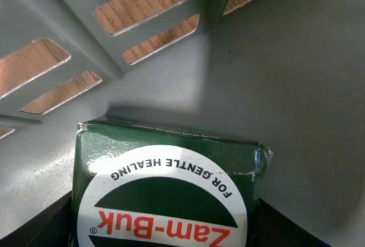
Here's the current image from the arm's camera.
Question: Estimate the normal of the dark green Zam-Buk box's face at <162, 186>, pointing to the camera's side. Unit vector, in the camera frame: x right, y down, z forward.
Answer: x=0.09, y=0.01, z=-1.00

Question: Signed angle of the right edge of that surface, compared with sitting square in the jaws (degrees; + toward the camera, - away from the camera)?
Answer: 2

